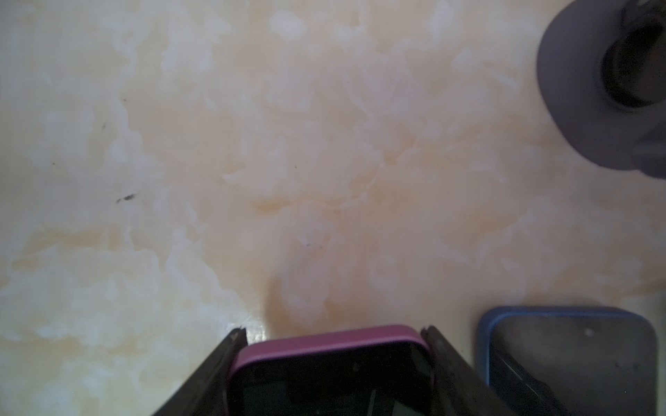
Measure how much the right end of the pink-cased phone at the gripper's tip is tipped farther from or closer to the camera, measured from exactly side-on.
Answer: Farther from the camera by 2°
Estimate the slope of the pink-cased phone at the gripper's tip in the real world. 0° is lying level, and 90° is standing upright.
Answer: 7°
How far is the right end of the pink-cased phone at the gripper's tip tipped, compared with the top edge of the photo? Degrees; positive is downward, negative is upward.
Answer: -8
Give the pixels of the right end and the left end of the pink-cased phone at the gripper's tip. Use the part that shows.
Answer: (x=424, y=329) and (x=229, y=356)
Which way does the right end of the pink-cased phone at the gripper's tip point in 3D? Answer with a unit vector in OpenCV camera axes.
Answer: [0.99, -0.08, 0.10]
